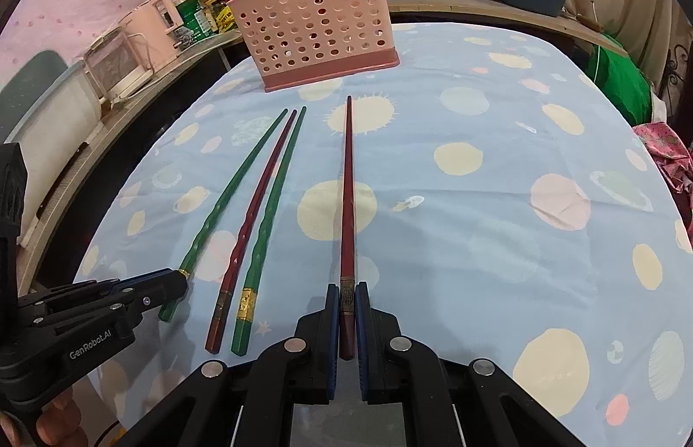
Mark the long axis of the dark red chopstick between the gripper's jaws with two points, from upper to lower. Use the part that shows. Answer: x=349, y=95 and x=347, y=360
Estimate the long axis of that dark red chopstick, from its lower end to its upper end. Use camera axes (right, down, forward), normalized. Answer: x=0.01, y=-0.77, z=0.64
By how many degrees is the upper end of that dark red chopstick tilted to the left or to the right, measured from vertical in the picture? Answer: 0 degrees
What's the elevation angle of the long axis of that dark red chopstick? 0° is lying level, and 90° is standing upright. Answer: 4 degrees
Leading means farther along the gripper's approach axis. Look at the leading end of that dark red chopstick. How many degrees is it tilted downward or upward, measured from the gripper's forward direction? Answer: up by 36 degrees
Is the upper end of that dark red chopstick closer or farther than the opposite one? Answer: farther
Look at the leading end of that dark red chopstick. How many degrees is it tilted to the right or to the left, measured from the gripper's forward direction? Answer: 0 degrees
